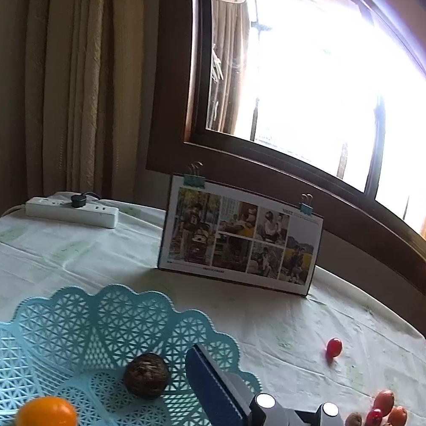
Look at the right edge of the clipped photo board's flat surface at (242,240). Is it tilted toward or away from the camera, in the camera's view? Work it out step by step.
Normal (right, down, forward): [0.30, 0.03, -0.95]
Result: Away from the camera
